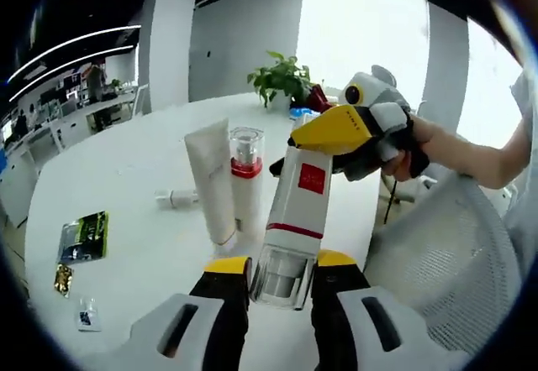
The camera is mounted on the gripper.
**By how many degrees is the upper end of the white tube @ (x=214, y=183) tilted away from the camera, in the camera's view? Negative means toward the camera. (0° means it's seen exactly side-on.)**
-37

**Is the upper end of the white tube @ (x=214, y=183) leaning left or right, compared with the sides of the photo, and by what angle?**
9 deg left

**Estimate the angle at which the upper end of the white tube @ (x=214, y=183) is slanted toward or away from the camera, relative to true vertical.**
4 deg away

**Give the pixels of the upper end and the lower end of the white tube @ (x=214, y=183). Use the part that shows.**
(x=206, y=121) and (x=227, y=243)

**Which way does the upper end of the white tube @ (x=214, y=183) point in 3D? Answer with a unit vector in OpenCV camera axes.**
[0.02, -0.82, -0.57]

